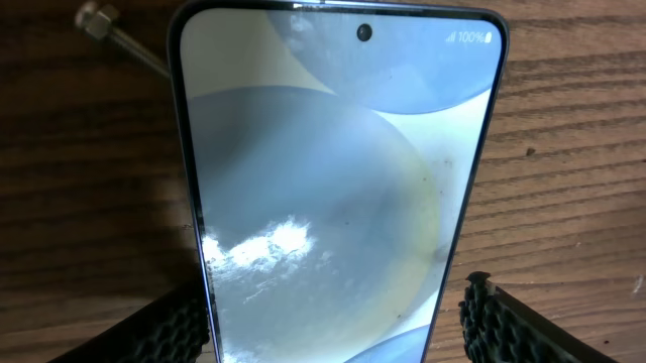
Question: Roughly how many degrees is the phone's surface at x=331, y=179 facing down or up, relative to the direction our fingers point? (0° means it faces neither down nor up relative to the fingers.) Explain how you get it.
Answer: Normal (right, down, forward): [0.26, 0.44, -0.86]
Fingers: [0.01, -0.44, 0.90]
Result: 1° down

